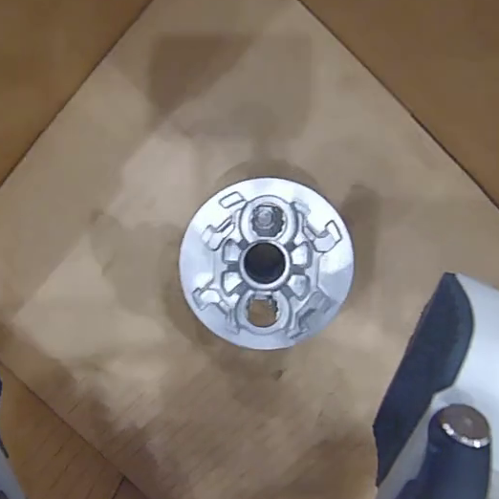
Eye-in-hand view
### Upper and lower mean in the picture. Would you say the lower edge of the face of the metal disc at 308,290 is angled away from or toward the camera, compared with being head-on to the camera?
away from the camera

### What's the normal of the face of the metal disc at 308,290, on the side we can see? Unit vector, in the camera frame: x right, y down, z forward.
x=-0.06, y=0.16, z=-0.99

